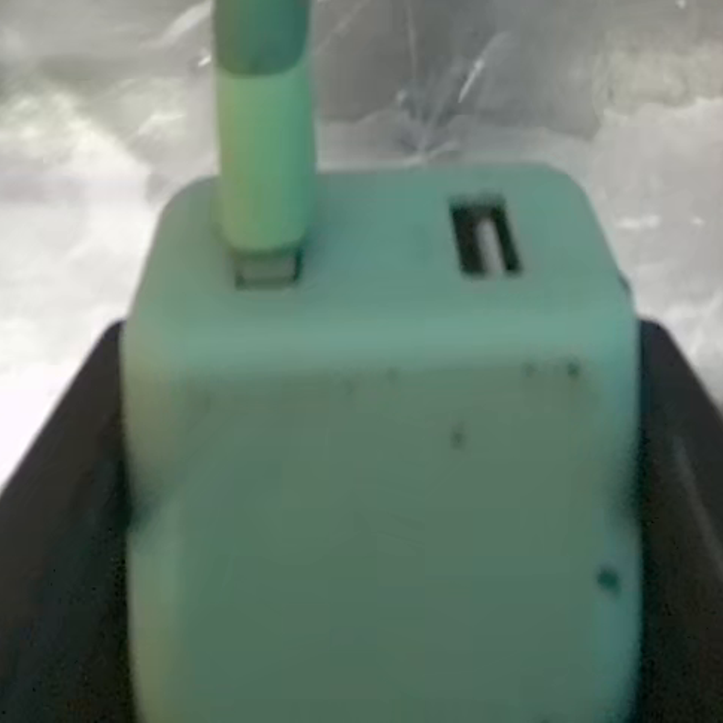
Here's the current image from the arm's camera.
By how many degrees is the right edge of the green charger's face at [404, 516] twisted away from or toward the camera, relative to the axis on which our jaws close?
2° away
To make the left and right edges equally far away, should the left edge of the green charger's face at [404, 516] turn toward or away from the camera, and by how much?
turn it 4° away from the camera
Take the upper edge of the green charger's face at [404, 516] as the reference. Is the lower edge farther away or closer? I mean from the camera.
farther away
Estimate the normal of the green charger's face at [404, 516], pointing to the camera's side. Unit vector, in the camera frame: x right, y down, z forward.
(0.02, 0.55, -0.84)
